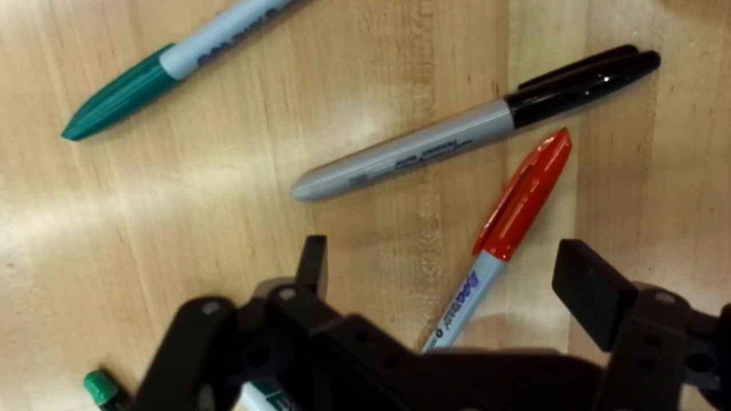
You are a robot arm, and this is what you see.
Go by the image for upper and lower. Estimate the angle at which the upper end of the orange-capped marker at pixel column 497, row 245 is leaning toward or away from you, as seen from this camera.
toward by 12 degrees
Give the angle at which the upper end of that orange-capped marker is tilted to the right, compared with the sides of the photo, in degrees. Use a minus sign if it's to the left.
30
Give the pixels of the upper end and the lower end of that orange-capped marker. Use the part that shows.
column 564, row 128 and column 431, row 358
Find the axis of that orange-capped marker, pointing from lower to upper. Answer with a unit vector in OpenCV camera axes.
[0.41, -0.88, -0.25]
